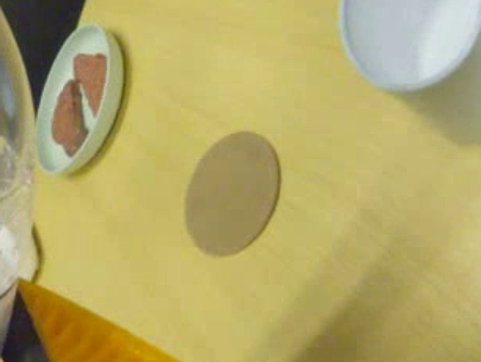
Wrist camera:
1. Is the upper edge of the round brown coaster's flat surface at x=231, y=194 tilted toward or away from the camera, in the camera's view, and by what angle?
away from the camera by 13°
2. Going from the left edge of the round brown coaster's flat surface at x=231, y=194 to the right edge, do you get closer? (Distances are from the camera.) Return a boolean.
true
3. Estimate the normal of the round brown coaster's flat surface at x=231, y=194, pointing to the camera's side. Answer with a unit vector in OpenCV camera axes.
x=-0.68, y=-0.17, z=-0.71
